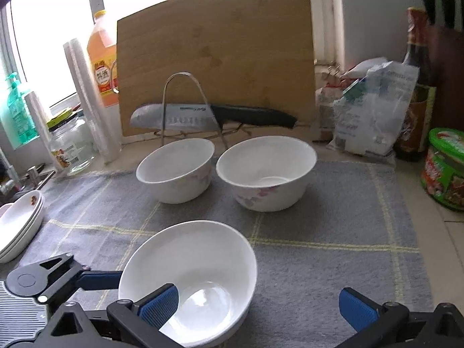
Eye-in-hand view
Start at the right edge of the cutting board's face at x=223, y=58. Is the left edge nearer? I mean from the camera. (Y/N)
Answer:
N
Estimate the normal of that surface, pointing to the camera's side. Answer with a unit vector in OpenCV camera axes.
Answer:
x=-0.28, y=0.27, z=-0.92
